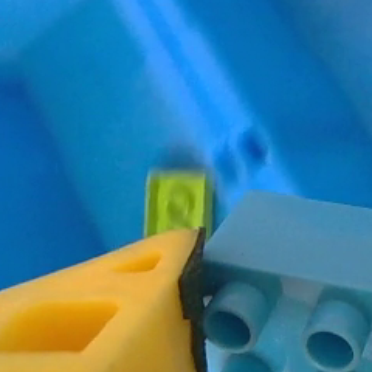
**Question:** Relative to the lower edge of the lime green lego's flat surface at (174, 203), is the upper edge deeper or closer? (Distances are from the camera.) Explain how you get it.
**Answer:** Normal (right, down, forward): (-0.52, 0.11, -0.85)
Result: closer

